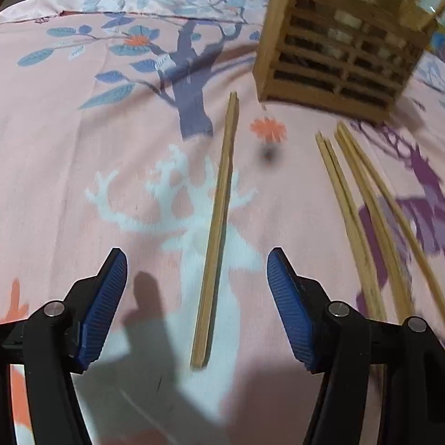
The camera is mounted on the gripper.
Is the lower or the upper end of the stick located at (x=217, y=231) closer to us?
Lower.
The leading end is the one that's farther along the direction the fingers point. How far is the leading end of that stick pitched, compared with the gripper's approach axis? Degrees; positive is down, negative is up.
-38
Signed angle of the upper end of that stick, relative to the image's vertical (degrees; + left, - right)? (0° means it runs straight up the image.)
-8
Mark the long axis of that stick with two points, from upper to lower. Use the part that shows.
(x=234, y=91) and (x=196, y=369)
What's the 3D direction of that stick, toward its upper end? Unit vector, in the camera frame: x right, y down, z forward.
(0.11, -0.86, 0.49)
